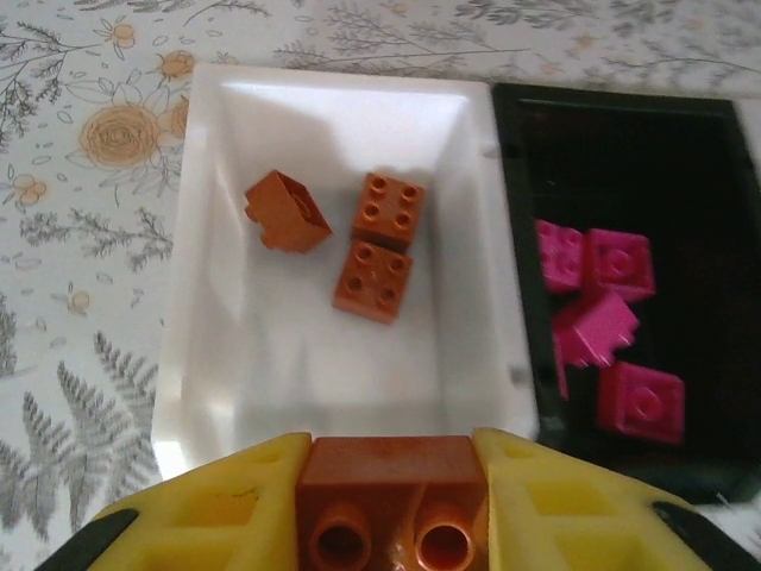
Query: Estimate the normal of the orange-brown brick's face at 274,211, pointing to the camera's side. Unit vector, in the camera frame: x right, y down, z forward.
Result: x=-0.14, y=-0.03, z=-0.99
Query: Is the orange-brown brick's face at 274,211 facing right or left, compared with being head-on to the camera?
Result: Left
